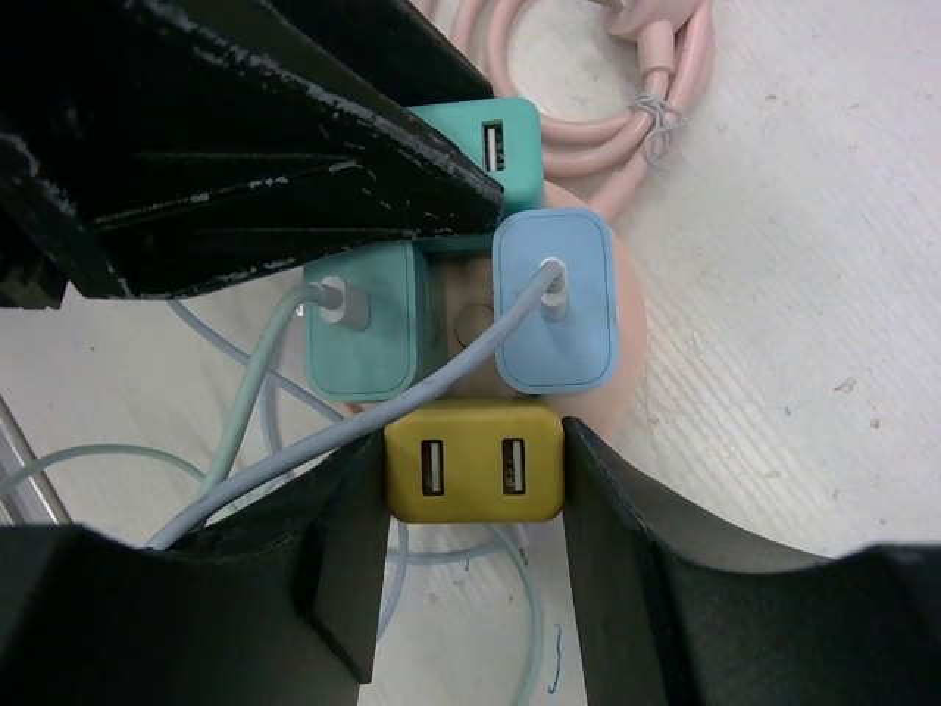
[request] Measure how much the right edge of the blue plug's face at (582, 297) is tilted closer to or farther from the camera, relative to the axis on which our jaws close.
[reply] Closer to the camera by 5°.
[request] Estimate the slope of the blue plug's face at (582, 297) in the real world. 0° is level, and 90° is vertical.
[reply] 5°.
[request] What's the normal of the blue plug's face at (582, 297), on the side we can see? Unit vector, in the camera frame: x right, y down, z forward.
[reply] x=-0.10, y=-0.06, z=-0.99
